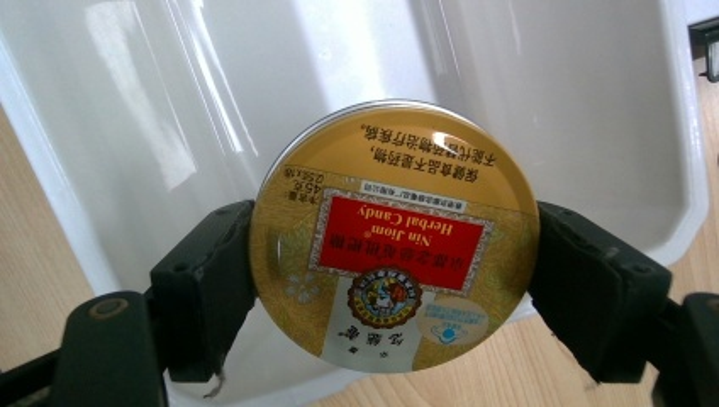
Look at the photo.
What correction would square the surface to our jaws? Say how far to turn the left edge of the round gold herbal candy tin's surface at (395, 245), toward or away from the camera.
Turn it 1° away from the camera.
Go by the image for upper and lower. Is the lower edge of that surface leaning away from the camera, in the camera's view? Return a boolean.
True
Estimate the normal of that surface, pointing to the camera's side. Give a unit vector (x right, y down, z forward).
(0.03, 0.30, -0.95)
